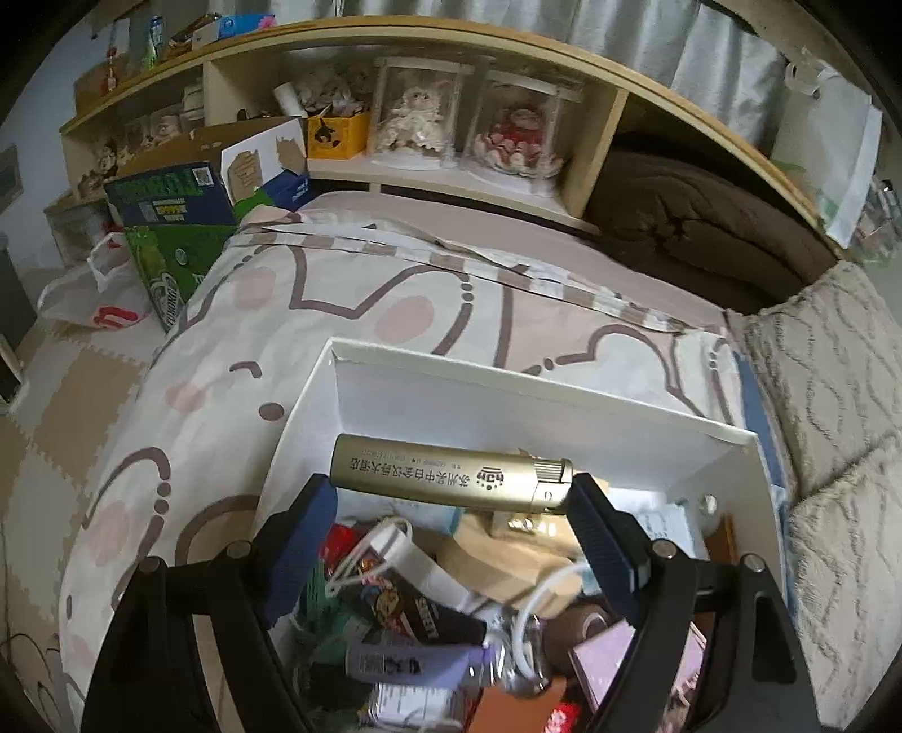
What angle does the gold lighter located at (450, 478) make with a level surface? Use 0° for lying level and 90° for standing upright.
9 degrees
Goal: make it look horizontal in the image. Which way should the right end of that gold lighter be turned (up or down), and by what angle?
turn it up by 7 degrees
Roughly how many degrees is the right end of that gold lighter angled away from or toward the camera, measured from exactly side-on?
toward the camera by 2 degrees
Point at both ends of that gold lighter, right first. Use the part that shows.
(570, 490) and (331, 459)
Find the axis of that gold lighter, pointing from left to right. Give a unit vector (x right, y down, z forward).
[0.99, 0.12, -0.07]
